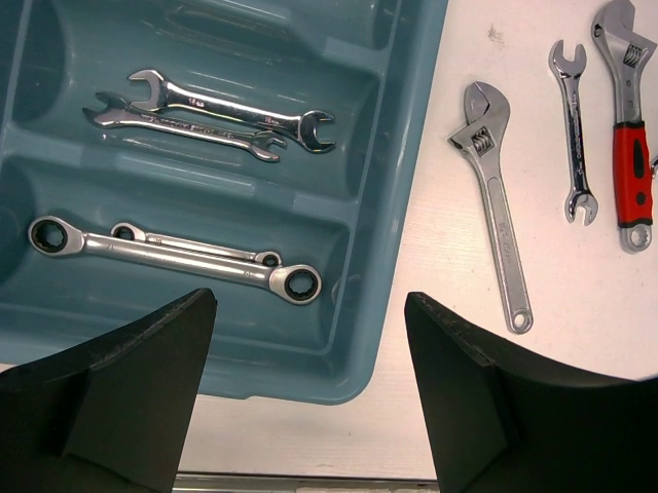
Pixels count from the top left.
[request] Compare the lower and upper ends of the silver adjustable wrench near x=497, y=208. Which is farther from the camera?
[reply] Lower.
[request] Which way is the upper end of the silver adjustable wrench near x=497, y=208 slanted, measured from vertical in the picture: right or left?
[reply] Left.
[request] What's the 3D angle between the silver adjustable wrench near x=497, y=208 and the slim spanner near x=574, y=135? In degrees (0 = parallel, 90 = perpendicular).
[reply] 9 degrees.
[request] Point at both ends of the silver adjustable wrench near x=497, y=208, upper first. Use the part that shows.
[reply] x=471, y=82 and x=521, y=334
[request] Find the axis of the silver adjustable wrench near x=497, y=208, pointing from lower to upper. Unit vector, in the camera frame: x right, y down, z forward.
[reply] [-0.25, -0.96, -0.13]
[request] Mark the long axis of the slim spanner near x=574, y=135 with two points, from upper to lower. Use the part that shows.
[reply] x=567, y=38 and x=581, y=225
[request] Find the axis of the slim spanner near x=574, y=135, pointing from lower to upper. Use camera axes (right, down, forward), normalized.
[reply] [-0.12, -0.99, -0.06]
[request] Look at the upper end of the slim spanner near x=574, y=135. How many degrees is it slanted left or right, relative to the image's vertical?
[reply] Left by 4 degrees.
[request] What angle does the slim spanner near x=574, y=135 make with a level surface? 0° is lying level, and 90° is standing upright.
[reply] 1 degree.
